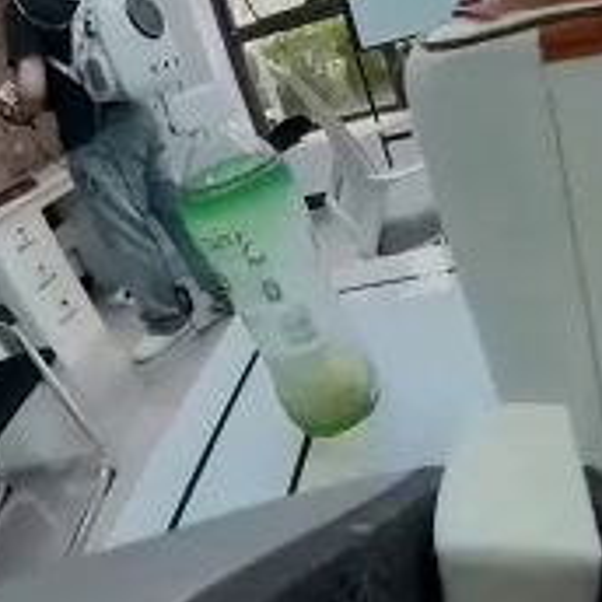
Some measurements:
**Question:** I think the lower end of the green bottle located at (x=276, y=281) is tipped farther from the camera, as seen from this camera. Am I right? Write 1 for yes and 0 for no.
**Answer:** 1

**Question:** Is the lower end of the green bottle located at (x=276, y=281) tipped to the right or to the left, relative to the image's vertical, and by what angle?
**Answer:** 24 deg to the right

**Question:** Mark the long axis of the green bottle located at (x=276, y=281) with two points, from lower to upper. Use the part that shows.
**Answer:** (x=348, y=429) and (x=213, y=128)

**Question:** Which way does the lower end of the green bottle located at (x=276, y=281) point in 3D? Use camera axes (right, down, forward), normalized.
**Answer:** (0.37, 0.83, 0.42)

